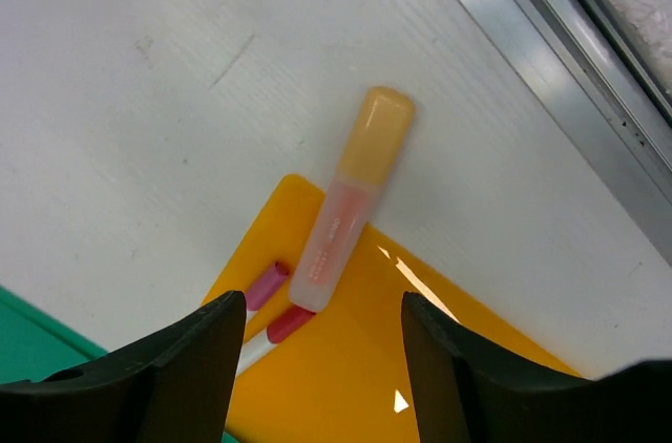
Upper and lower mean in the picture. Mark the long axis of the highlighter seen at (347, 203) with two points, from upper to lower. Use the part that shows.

(396, 91) and (302, 307)

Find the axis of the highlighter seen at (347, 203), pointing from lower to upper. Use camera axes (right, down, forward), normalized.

x=0.38, y=-0.87, z=-0.32

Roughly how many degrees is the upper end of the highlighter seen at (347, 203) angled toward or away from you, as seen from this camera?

Toward by 17 degrees.

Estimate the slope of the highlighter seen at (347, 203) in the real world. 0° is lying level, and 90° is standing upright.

2 degrees.

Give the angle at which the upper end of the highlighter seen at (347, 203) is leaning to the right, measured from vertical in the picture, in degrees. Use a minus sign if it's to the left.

24

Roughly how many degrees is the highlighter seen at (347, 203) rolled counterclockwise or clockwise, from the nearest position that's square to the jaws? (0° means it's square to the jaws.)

CW by 25 degrees.

